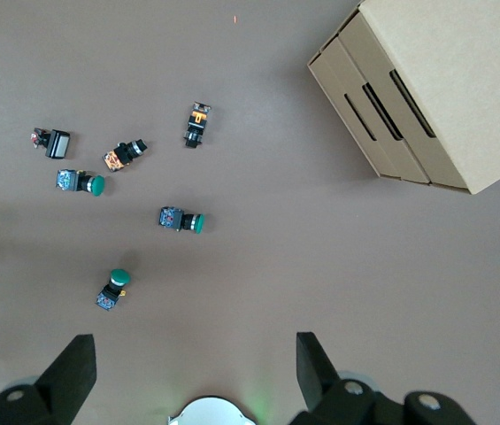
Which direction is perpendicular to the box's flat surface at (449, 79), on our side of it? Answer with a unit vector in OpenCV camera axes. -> [0.05, 0.19, -0.98]
